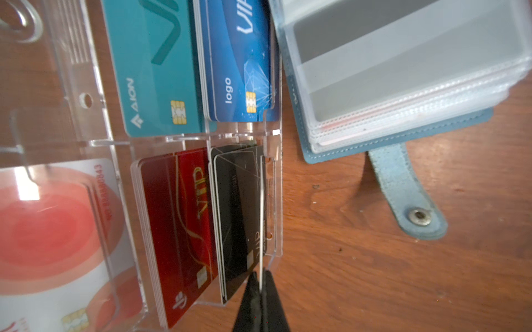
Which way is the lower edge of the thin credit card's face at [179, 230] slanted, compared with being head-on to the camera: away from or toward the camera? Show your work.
Normal (right, down, forward): (0.89, 0.07, -0.46)
Result: Away from the camera.
